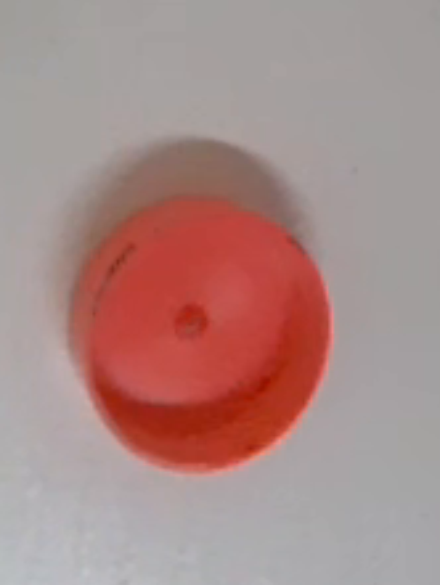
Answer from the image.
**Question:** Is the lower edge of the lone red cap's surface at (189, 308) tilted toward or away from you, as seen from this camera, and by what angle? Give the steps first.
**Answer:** Normal (right, down, forward): (0.32, 0.28, -0.91)
Result: 18 degrees away from me.

